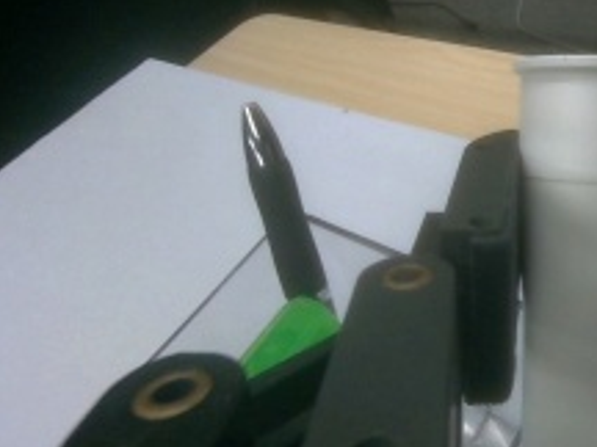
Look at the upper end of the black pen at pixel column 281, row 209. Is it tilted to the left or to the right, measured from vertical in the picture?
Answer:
left
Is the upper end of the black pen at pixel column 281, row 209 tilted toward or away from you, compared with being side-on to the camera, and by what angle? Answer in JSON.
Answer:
{"direction": "toward", "degrees": 18}
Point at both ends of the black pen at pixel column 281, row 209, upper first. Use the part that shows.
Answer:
column 248, row 105 and column 314, row 313
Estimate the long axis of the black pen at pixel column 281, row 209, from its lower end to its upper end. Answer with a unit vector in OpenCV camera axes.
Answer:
(-0.28, -0.90, -0.33)
